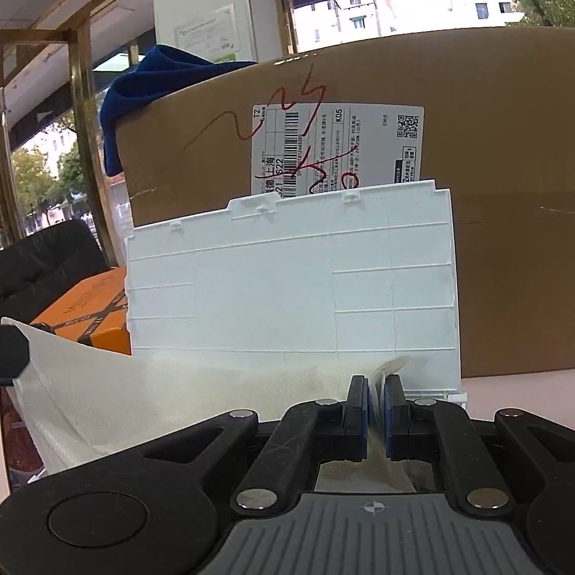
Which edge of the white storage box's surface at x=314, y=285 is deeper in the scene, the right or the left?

Left

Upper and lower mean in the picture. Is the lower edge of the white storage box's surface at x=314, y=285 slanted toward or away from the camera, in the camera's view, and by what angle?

0°

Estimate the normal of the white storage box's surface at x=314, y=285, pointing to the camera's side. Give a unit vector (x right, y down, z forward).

x=-0.44, y=0.00, z=-0.90

